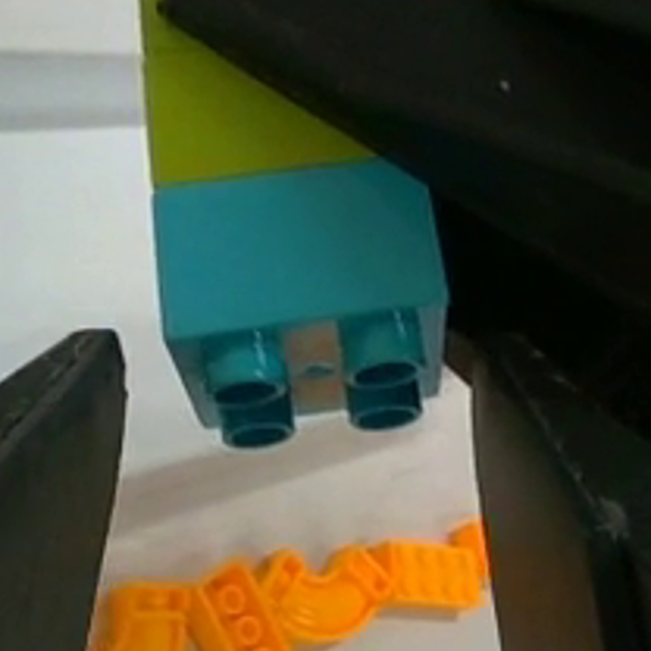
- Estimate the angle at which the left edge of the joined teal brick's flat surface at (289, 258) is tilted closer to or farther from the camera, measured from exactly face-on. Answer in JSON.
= {"direction": "farther", "degrees": 7}
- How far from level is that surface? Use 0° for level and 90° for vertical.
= 44°
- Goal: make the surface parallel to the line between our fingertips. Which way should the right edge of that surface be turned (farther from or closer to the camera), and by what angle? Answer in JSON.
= {"turn": "farther", "degrees": 3}
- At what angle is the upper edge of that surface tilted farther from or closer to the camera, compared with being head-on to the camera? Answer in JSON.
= {"direction": "farther", "degrees": 23}
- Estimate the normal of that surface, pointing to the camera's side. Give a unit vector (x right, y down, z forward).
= [-0.09, -0.33, -0.94]
